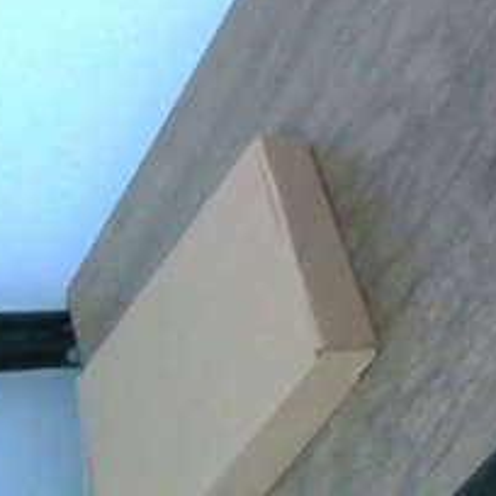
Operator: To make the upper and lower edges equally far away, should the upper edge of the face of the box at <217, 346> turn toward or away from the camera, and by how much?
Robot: turn it 4° toward the camera
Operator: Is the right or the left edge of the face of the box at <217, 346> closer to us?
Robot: right
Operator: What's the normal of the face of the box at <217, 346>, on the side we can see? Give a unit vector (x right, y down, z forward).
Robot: [-0.87, -0.08, -0.49]
